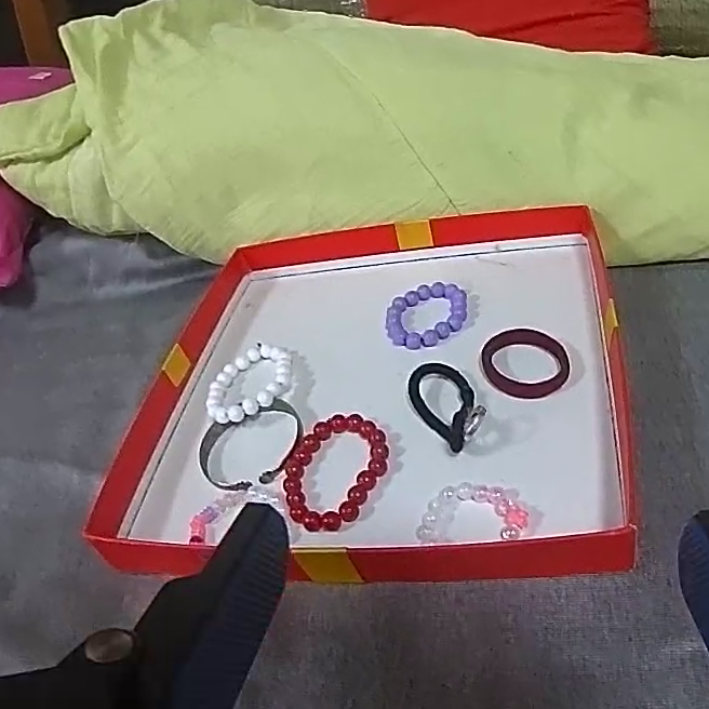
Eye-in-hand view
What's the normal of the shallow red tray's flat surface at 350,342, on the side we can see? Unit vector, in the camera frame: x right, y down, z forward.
[-0.27, -0.76, -0.60]
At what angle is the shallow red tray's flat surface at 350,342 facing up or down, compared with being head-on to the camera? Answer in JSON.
{"direction": "up", "degrees": 53}
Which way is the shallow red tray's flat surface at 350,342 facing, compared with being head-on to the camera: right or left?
Left.
